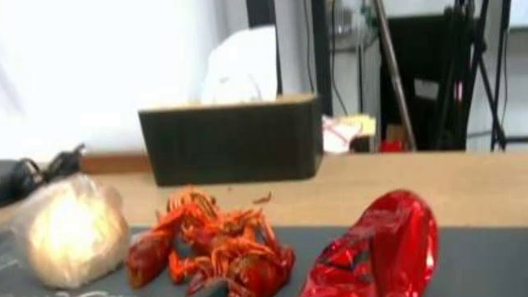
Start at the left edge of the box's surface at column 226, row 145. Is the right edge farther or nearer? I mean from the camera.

Nearer

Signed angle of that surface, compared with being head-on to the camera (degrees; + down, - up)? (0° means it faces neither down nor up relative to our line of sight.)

17

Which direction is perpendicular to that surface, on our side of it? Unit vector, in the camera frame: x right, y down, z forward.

x=-0.26, y=0.28, z=-0.92

